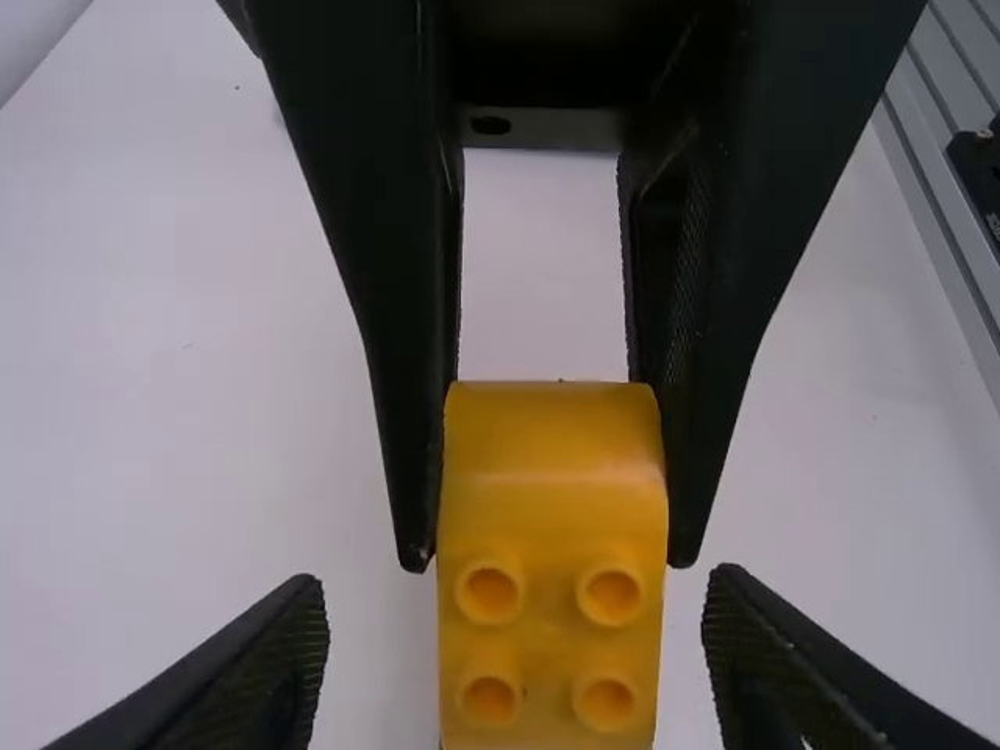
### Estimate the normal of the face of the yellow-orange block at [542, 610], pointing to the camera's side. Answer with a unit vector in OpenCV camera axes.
(-0.02, 0.12, -0.99)

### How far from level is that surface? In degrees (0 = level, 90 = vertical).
40°

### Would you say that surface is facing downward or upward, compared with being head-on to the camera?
down

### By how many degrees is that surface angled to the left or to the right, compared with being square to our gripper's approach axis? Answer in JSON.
{"direction": "none", "degrees": 0}

